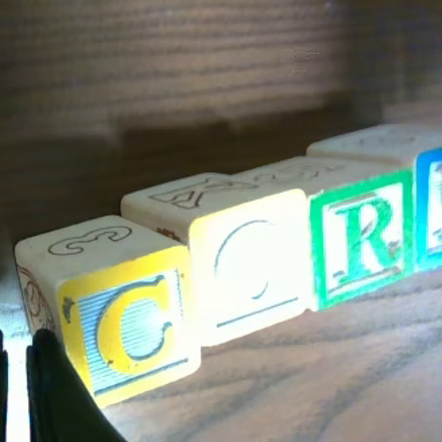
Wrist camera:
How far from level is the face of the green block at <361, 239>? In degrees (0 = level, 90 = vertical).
3 deg
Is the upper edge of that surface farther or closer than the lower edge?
closer
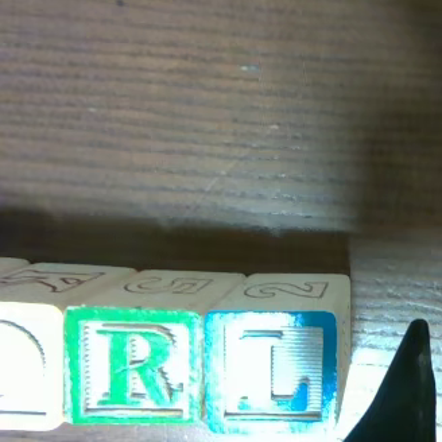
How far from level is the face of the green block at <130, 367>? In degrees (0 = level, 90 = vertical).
1 deg
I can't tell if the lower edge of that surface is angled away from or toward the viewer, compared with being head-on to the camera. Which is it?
away
